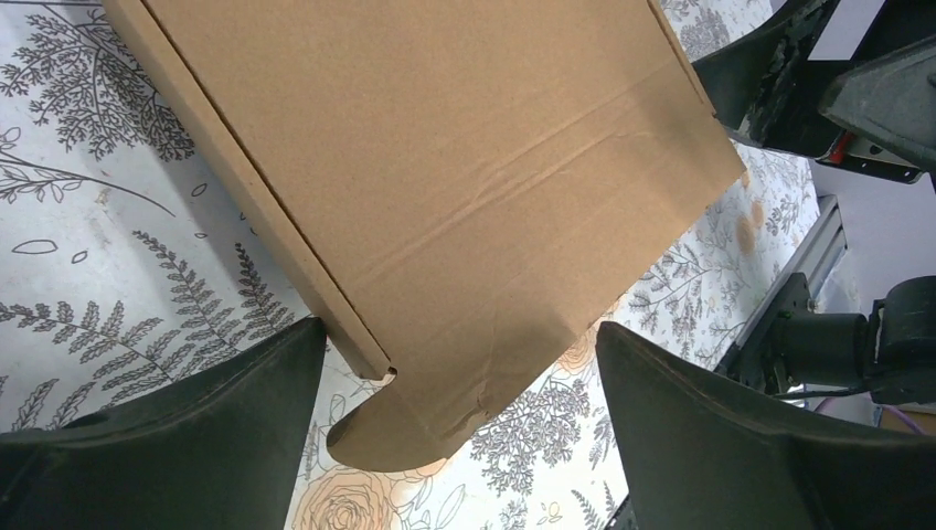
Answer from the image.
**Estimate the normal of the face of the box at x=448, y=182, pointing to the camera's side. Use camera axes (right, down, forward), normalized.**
(0.46, -0.17, -0.87)

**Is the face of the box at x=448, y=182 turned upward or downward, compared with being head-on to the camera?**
up

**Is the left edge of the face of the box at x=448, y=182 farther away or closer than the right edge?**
closer

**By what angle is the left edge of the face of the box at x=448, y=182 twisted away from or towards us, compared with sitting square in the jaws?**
27 degrees towards

